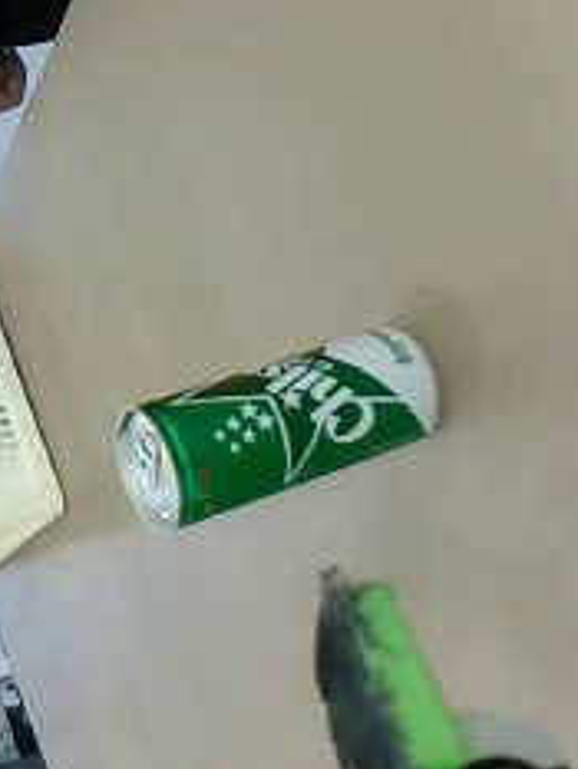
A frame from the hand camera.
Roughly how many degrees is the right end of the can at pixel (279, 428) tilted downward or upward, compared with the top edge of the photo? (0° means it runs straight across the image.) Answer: Up by 20 degrees
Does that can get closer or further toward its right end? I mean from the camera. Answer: Further
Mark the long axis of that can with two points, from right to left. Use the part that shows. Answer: (432, 371) and (125, 484)
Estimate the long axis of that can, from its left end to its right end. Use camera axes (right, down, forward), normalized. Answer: x=0.81, y=-0.28, z=0.52
